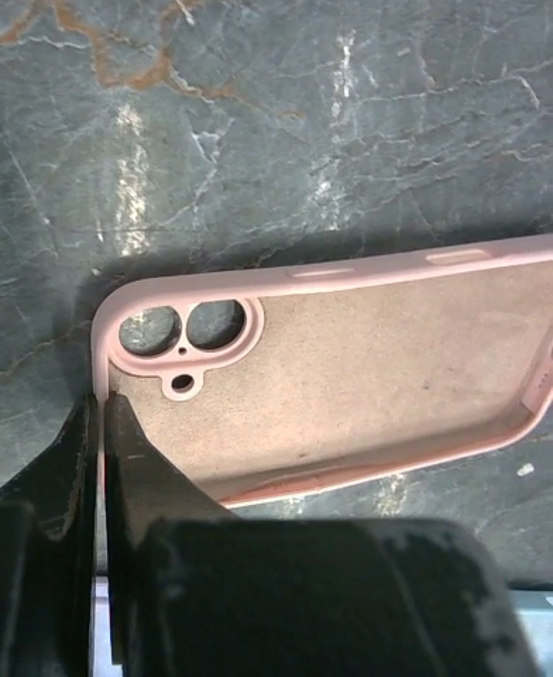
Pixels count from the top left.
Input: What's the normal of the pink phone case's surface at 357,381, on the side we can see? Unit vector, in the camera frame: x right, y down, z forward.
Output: (0.46, 0.48, -0.75)
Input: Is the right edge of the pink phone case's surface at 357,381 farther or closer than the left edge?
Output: Farther
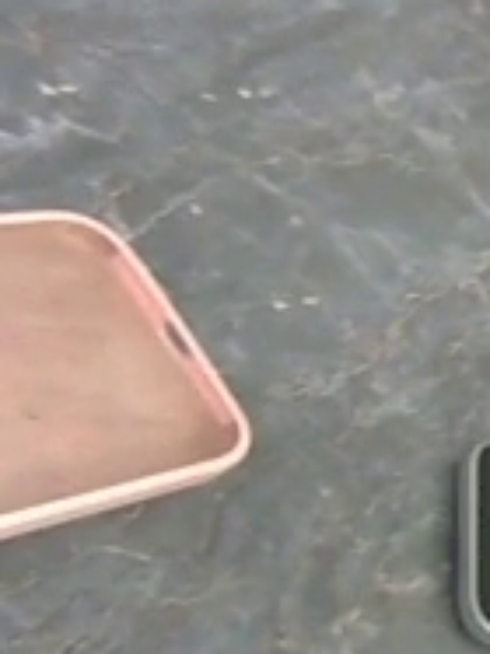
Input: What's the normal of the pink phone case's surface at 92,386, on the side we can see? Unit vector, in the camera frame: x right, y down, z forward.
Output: (0.50, -0.48, -0.72)
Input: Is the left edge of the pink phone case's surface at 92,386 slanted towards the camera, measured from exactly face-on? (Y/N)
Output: Y
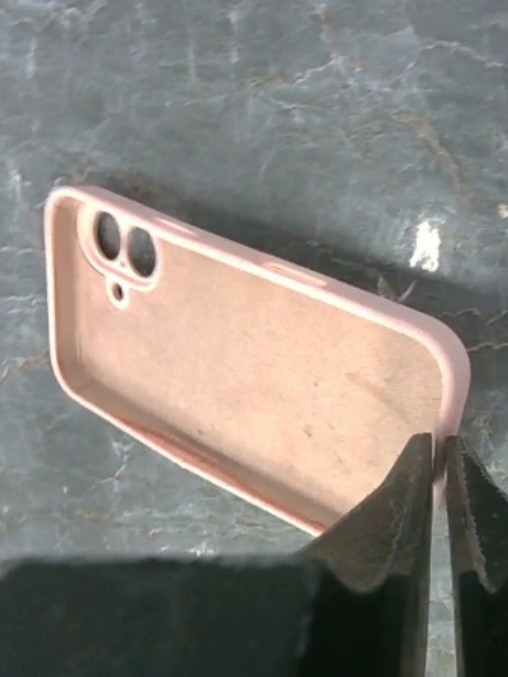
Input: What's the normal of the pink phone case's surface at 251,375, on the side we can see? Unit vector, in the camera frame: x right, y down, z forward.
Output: (-0.63, 0.22, -0.74)
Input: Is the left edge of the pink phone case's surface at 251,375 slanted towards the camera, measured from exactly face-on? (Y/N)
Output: N
